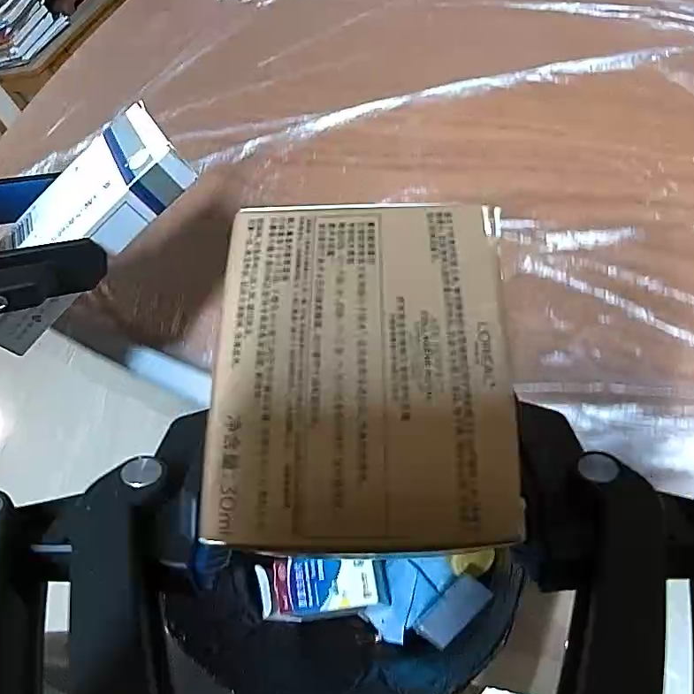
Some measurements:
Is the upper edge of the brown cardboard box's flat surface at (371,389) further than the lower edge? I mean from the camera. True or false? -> True
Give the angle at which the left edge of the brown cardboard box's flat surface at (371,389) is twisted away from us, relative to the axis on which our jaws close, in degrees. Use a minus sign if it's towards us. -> 2
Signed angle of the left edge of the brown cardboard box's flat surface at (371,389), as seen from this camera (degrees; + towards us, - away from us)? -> -2
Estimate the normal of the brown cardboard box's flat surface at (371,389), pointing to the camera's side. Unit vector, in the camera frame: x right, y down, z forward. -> (-0.07, -0.39, -0.92)
